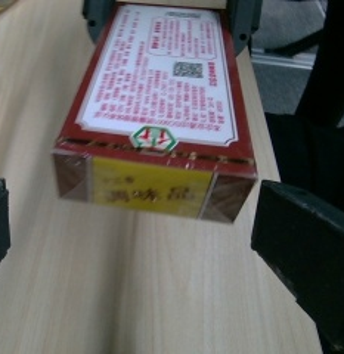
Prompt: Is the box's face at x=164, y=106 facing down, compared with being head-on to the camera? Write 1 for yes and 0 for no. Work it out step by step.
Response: Normal (right, down, forward): (0.16, -0.65, -0.75)
Result: 0

